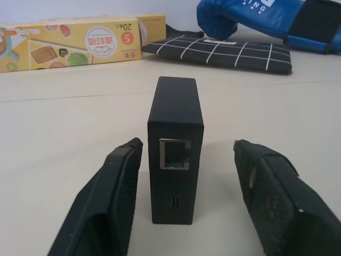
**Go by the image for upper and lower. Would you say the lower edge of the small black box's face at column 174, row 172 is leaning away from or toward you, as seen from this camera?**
away

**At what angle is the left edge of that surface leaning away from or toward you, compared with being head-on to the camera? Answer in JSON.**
{"direction": "away", "degrees": 1}

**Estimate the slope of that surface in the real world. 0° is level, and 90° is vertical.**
85 degrees

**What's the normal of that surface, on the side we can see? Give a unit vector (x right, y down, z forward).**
x=-0.03, y=0.46, z=-0.89

